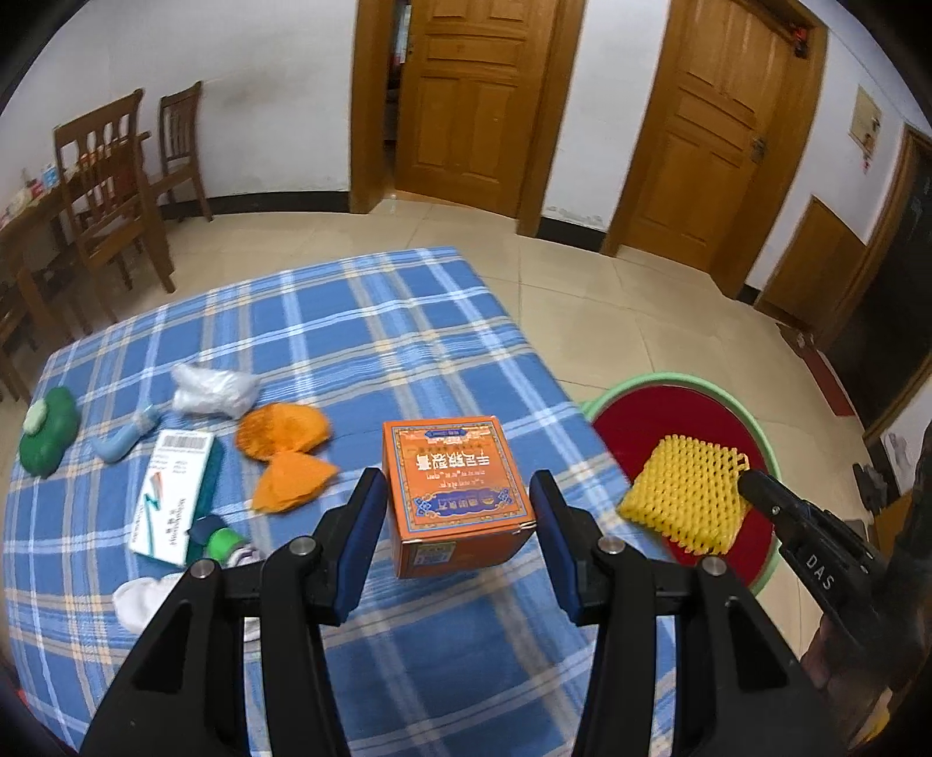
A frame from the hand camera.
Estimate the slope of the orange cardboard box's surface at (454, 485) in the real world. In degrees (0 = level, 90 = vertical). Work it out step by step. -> Normal (right, down, forward): x=0.18, y=-0.70, z=-0.69
Up: x=0.10, y=-0.66, z=-0.74
Result: 6°
